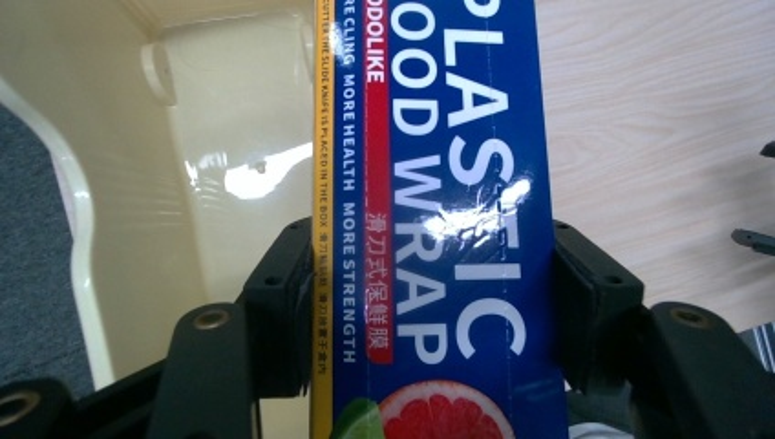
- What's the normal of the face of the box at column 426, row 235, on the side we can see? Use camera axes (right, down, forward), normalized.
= x=0.07, y=-0.19, z=-0.98
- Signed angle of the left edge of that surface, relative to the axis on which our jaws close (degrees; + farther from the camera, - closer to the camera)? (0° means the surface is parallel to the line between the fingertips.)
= -4
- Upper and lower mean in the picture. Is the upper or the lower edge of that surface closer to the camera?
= Lower
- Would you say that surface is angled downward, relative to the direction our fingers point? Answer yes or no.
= No
